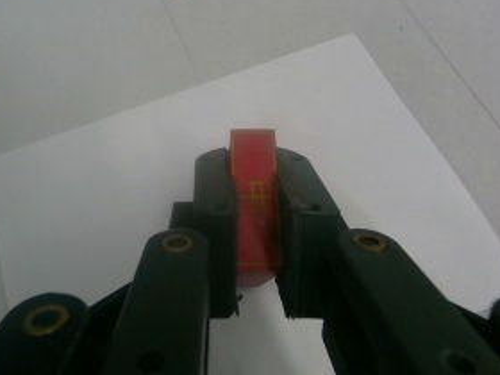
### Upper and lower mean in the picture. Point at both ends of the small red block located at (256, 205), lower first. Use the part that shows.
(261, 286) and (252, 128)

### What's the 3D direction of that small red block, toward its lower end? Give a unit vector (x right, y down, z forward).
x=0.05, y=0.95, z=-0.32

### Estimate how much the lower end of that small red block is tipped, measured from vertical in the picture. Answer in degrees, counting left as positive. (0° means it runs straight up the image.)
-4

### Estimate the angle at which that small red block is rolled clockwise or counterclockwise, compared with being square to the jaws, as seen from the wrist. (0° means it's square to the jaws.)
2 deg counterclockwise

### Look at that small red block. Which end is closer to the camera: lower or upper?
lower

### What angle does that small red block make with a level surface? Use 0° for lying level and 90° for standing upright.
1 deg

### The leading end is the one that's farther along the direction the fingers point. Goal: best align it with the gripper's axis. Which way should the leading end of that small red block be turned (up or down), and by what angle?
turn it 49 deg down

